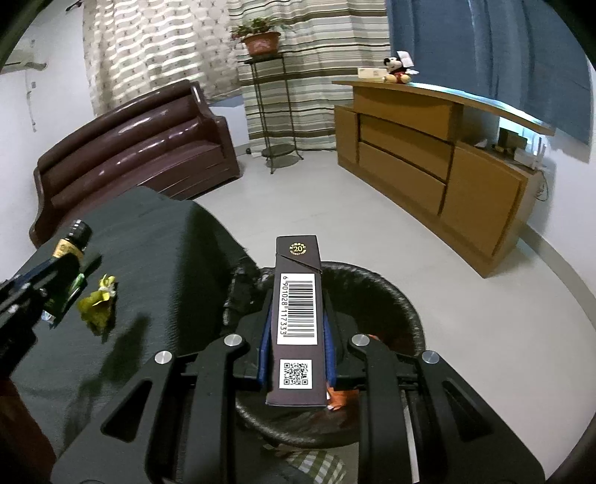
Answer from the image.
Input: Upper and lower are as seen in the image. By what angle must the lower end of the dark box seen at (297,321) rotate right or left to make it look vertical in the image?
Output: Turn it 1° right.
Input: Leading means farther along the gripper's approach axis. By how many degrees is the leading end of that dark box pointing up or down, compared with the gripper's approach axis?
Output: 29° up.
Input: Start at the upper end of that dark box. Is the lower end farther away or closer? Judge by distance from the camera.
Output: Closer.
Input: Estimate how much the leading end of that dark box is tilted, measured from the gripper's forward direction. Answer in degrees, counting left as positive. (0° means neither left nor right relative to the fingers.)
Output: -1
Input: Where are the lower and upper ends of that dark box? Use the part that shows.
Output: (295,406) and (298,235)
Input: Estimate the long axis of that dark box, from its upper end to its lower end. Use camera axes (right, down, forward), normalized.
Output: (-0.01, 0.70, -0.71)
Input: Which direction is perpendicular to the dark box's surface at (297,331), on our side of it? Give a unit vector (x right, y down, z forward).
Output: (0.00, -0.71, -0.70)
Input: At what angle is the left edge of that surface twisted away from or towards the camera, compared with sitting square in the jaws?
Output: 0°.
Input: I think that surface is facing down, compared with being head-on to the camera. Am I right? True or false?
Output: False.
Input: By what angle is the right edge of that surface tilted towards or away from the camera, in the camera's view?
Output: 0°.
